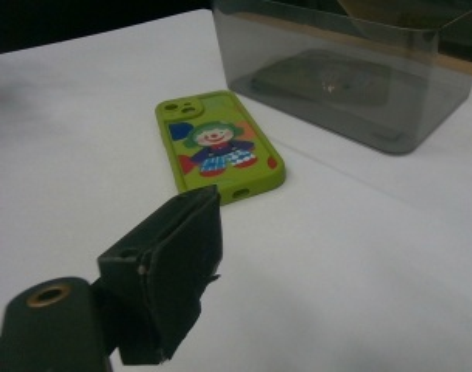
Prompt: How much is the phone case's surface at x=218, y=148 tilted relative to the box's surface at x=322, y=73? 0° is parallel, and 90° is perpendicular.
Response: 90°

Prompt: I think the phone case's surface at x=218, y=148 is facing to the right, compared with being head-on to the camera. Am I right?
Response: no

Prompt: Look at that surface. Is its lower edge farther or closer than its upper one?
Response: closer

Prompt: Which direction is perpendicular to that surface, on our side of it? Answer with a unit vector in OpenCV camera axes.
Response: [-0.16, -0.76, -0.63]

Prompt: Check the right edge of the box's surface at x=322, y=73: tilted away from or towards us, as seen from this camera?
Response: towards us

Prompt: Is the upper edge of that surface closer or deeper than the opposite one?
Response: closer

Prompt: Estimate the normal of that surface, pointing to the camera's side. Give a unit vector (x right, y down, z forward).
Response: [-0.74, 0.52, -0.42]

